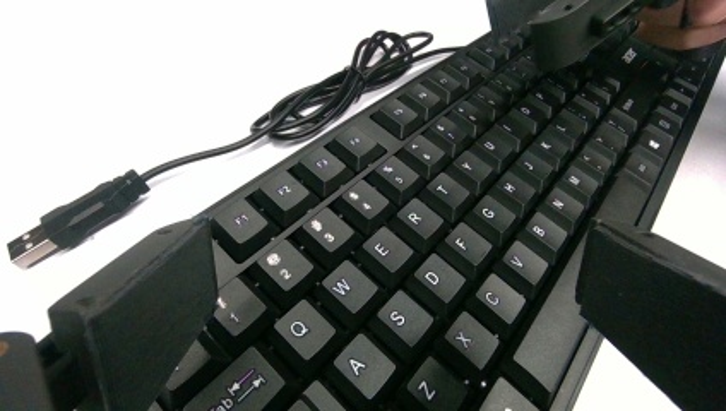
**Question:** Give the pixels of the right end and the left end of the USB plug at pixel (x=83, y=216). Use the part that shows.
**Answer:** (x=142, y=179) and (x=11, y=260)

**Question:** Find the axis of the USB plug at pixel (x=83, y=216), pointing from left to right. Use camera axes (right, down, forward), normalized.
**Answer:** x=0.67, y=-0.60, z=0.43

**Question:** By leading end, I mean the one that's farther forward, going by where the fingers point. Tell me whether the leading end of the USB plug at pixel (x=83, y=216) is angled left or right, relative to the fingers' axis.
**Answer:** right

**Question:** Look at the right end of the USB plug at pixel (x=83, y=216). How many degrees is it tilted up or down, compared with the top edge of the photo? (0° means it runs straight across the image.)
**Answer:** 32 degrees up

